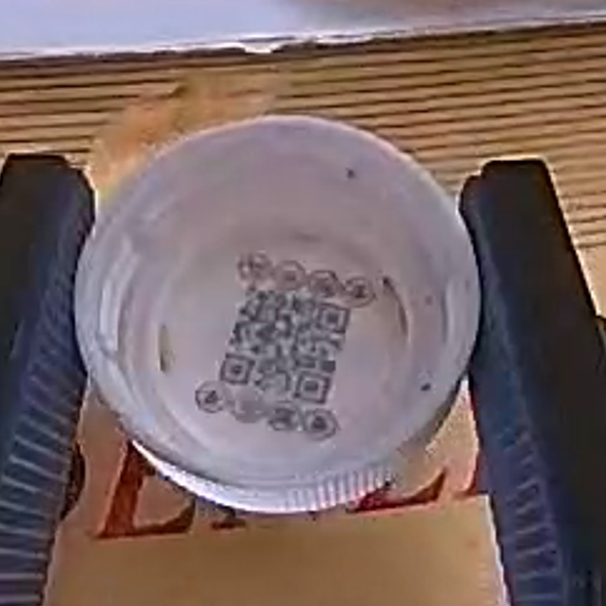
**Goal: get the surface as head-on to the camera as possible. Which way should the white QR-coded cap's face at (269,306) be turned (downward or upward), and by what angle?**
turn it 11° down

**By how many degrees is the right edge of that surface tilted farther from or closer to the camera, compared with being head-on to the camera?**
0°

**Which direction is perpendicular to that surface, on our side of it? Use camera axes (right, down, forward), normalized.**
x=0.02, y=-0.20, z=-0.98

